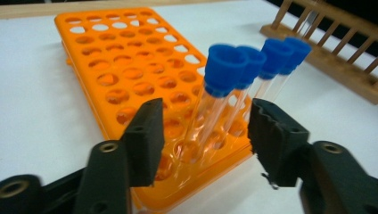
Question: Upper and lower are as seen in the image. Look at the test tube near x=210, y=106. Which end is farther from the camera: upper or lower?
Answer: Lower

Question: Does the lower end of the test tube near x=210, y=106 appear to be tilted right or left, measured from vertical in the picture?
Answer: Left

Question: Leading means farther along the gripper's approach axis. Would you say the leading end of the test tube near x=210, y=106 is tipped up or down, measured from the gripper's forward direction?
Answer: Down

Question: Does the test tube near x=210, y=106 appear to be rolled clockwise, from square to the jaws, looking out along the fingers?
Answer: Yes

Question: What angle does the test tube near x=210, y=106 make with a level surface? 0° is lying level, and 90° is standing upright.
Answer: 85°

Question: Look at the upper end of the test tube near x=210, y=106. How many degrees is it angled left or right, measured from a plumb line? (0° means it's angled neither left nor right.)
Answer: 0°

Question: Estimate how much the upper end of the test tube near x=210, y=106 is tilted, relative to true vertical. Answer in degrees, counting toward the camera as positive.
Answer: 5

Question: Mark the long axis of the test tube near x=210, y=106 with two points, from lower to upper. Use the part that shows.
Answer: x=187, y=163 and x=233, y=47

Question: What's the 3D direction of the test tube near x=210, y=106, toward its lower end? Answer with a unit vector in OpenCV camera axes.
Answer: x=-0.15, y=0.60, z=0.78

